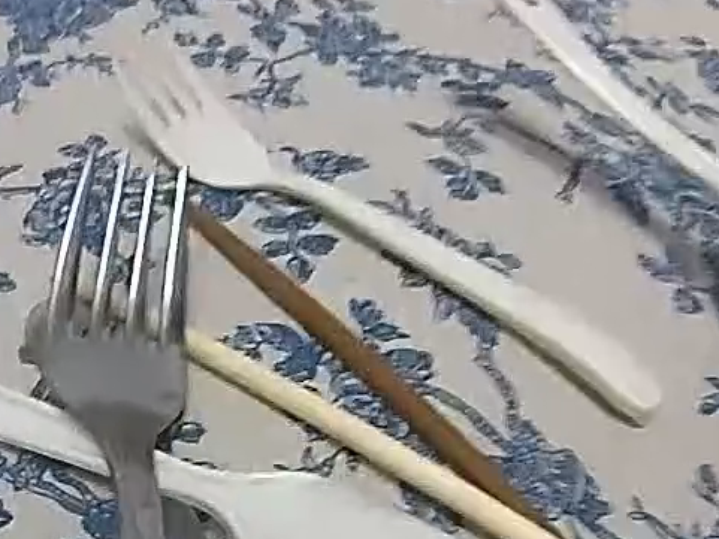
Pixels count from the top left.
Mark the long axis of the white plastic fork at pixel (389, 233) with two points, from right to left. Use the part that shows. (658, 405) and (102, 93)
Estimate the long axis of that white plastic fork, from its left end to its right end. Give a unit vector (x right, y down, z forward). x=0.77, y=0.46, z=-0.44
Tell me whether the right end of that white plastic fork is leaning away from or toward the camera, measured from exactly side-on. Toward the camera.
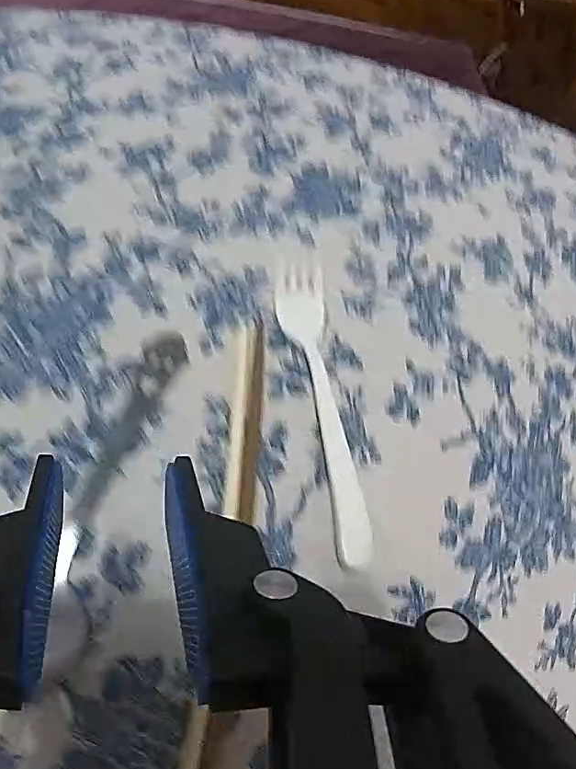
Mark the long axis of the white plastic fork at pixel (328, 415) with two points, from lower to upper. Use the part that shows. (360, 569) and (286, 262)
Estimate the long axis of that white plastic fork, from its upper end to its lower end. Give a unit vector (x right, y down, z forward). x=0.18, y=0.79, z=-0.58
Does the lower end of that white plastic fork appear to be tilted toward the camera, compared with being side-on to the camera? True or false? True.
